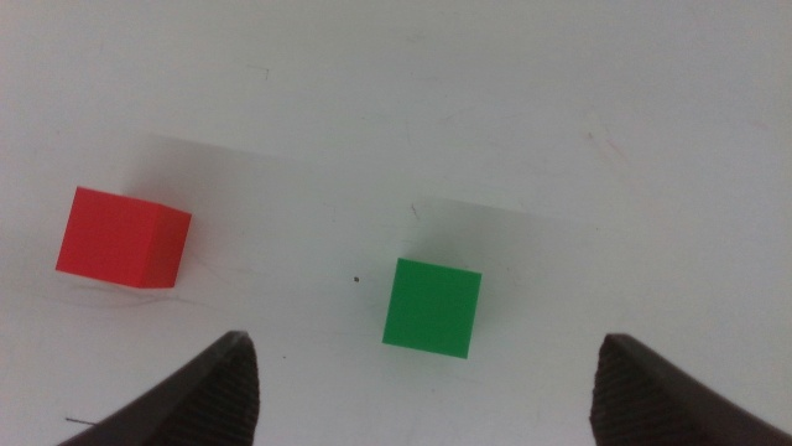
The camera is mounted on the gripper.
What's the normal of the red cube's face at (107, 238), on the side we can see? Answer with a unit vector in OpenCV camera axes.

x=0.14, y=0.01, z=-0.99

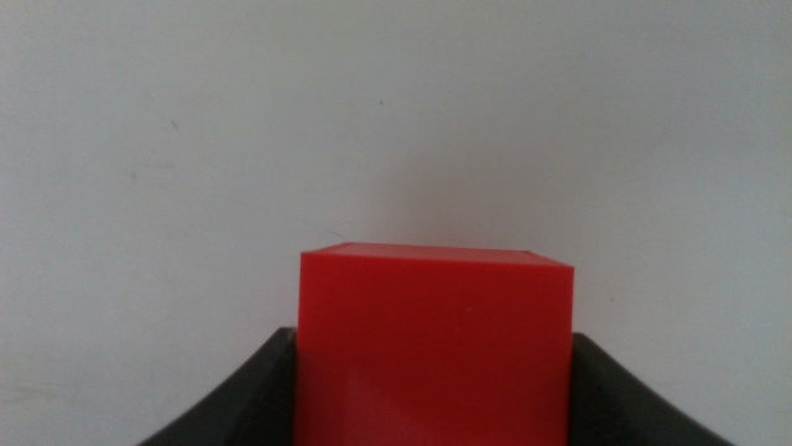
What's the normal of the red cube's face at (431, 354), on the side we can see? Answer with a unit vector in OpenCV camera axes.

x=-0.05, y=-0.05, z=-1.00

